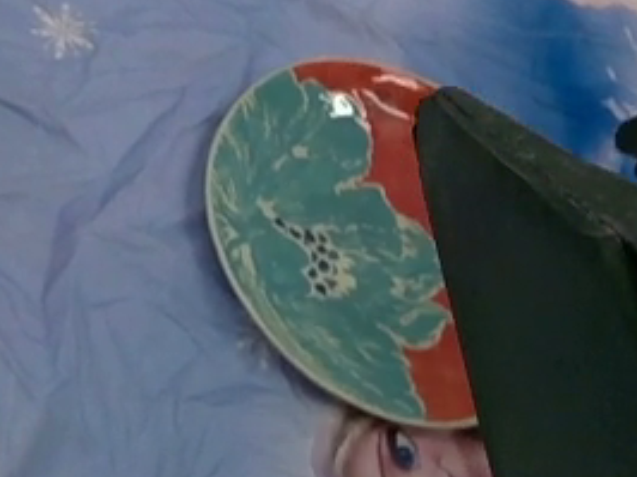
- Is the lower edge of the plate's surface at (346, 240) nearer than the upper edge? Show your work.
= Normal (right, down, forward): x=0.43, y=-0.44, z=-0.79
Result: yep
